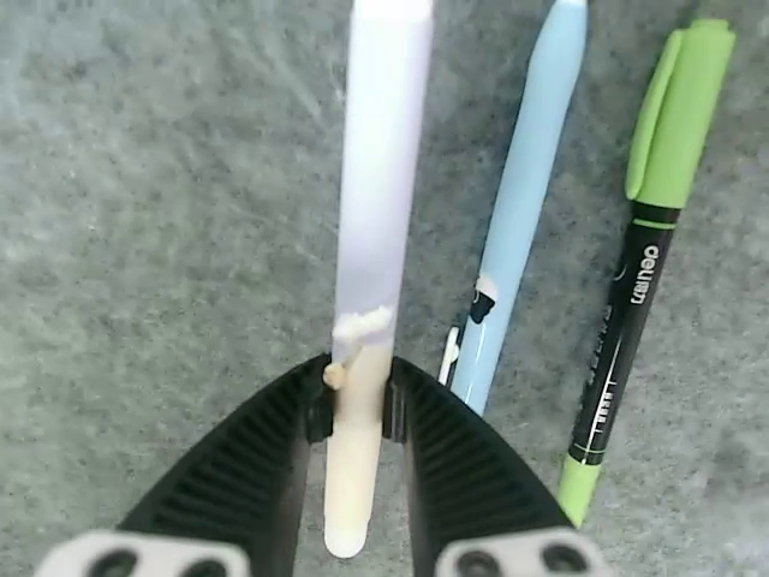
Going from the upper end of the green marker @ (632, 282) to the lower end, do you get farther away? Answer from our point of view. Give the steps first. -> Ends: lower (569, 522); upper (701, 18)
Axis, upper to lower (right, down, forward): x=-0.08, y=0.93, z=0.36
Result: Yes.
